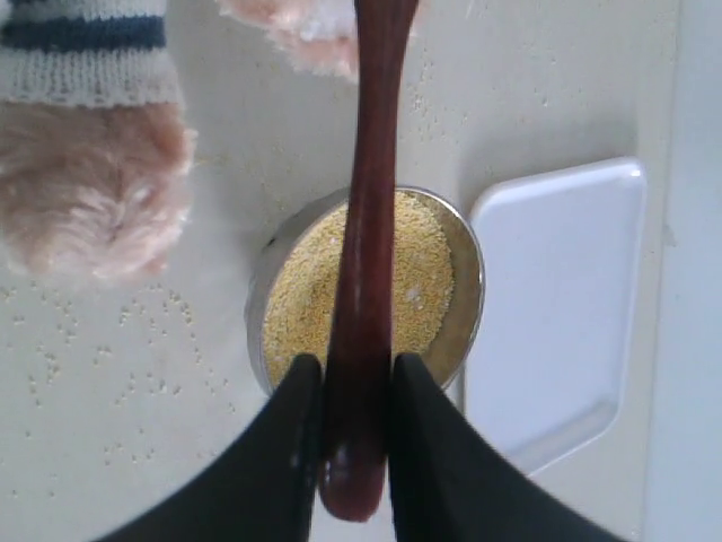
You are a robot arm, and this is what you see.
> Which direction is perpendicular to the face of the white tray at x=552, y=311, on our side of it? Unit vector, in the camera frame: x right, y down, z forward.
x=0.52, y=0.27, z=-0.81
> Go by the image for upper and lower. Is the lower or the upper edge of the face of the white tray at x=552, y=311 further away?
Lower.
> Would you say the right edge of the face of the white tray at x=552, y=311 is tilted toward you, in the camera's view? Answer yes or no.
No.
